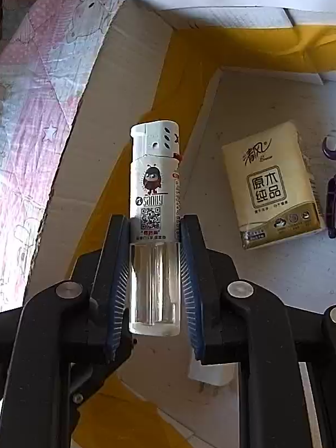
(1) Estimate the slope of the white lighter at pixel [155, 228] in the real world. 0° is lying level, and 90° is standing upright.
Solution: 4 degrees
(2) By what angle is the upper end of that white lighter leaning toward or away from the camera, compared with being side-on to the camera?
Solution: 1 degree toward
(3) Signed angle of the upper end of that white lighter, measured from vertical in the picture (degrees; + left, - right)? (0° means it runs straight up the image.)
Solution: 1
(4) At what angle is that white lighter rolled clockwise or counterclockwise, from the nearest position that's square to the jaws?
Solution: 2 degrees counterclockwise
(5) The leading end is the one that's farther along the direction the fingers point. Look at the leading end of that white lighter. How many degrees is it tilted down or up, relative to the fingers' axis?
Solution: 61 degrees up
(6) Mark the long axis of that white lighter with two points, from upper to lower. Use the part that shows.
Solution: [152, 120] and [157, 336]
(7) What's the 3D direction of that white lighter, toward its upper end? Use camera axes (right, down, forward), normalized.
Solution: (-0.03, -1.00, 0.00)
